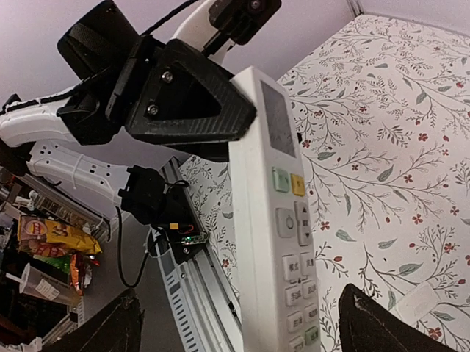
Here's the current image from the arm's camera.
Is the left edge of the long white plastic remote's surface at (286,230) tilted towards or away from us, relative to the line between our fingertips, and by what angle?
towards by 40 degrees
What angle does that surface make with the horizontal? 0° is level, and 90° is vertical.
74 degrees
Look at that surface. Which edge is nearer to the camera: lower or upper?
lower
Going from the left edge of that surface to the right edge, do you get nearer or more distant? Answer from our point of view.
more distant
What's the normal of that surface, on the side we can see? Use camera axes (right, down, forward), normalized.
[0.62, -0.28, -0.73]
